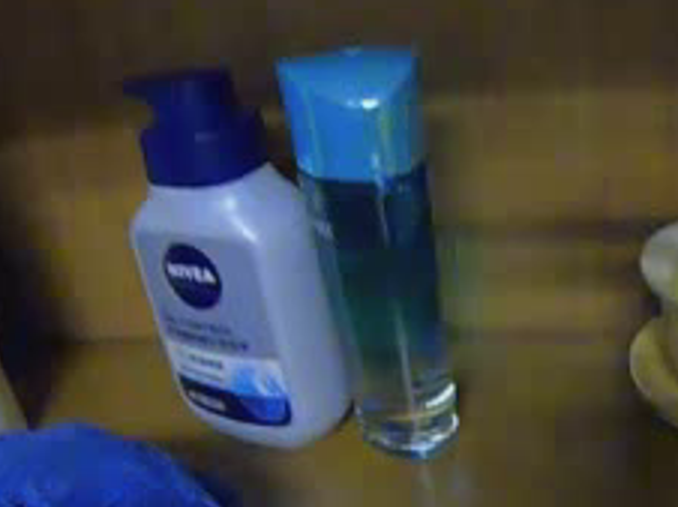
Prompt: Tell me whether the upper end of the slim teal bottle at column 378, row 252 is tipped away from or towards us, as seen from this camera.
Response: Towards us

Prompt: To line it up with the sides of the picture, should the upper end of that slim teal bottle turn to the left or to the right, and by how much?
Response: Turn it 11° to the right

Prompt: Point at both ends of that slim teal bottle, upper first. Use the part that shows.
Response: column 340, row 49 and column 422, row 455

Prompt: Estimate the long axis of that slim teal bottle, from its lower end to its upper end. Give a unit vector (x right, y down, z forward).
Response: (-0.19, -0.87, -0.45)

